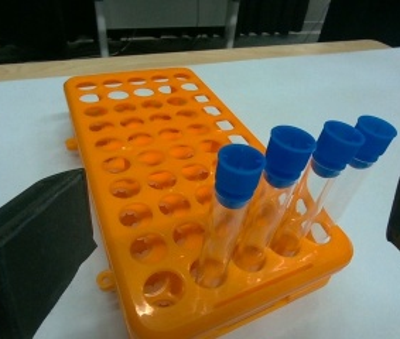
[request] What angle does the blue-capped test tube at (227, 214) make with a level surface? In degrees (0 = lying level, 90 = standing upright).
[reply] 87 degrees.
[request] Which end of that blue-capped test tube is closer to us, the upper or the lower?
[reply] The upper end.
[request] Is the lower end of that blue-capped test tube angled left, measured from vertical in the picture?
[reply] Yes.
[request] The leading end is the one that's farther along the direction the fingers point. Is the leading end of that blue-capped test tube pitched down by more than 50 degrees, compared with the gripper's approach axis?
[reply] Yes.
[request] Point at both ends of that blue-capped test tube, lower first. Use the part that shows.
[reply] (208, 287) and (244, 145)
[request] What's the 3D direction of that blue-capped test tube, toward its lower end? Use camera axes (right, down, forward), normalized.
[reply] x=-0.09, y=0.71, z=0.70
